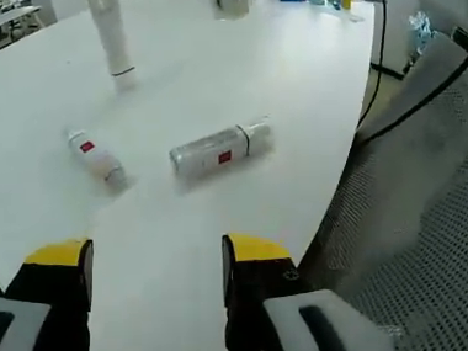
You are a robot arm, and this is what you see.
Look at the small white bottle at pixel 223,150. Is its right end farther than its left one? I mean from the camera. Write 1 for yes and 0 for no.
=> 1
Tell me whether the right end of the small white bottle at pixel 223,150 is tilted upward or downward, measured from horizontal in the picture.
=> upward
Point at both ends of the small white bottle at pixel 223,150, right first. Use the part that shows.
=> 271,130 and 173,167
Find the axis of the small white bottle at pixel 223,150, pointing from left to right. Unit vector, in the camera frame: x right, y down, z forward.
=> x=0.86, y=-0.35, z=0.36
